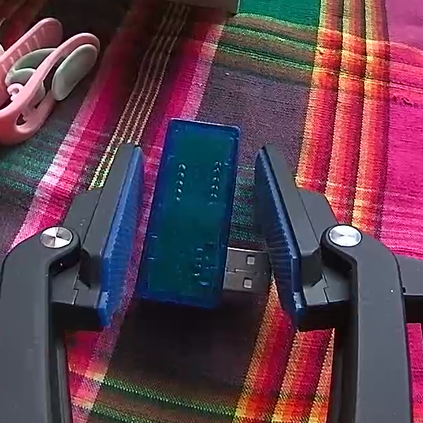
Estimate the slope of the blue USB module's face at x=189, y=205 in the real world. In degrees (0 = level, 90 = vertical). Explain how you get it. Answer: Normal (right, down, forward): x=0.01, y=-0.20, z=-0.98
Up: x=0.05, y=-0.29, z=-0.96
Result: 5°.
